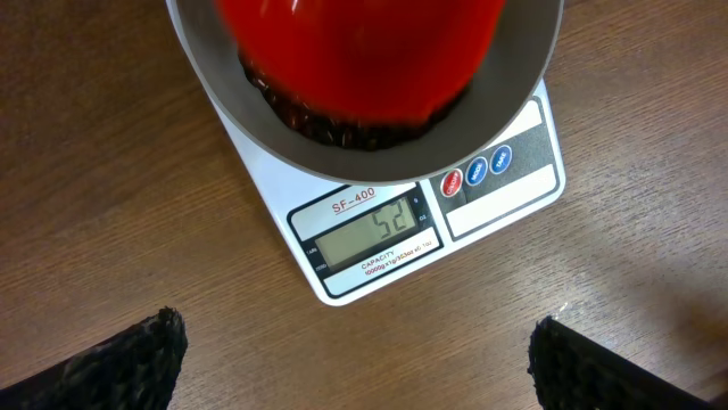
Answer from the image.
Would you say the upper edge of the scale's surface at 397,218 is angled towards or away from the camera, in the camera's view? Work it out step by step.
Normal (right, down, forward): x=0.17, y=0.28, z=-0.95
Result: towards the camera
